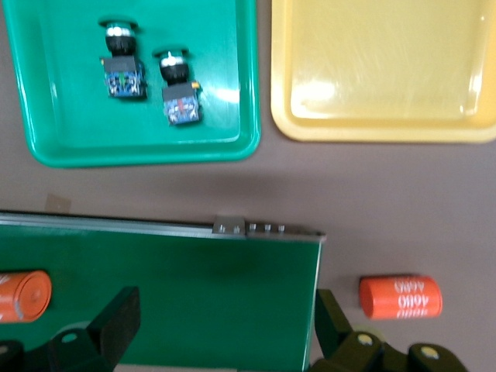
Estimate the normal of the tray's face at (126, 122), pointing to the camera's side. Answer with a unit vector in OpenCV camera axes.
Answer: x=0.00, y=0.17, z=-0.99
